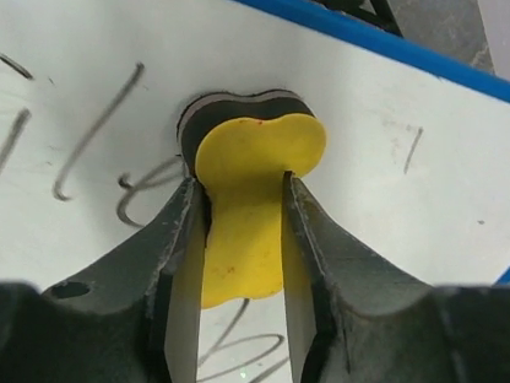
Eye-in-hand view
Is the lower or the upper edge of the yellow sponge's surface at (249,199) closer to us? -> The upper edge.
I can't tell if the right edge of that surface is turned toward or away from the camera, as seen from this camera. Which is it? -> Away from the camera.
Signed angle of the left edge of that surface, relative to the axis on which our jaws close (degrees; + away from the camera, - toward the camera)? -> -19
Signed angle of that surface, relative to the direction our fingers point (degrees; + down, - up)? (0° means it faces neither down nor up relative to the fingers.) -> -23
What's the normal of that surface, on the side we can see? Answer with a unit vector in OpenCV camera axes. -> x=0.33, y=0.54, z=-0.78
